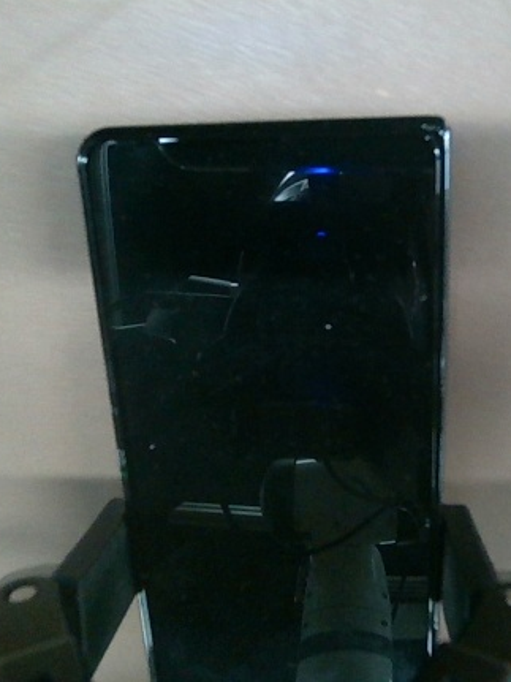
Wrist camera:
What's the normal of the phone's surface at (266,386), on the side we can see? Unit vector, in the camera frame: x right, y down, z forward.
[-0.13, 0.32, -0.94]

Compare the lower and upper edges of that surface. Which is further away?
The lower edge

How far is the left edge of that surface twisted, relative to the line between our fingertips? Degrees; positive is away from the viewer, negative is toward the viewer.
1

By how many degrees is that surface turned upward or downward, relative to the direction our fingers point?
Downward by 9°

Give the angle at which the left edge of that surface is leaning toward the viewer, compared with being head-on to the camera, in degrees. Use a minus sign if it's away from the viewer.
-7

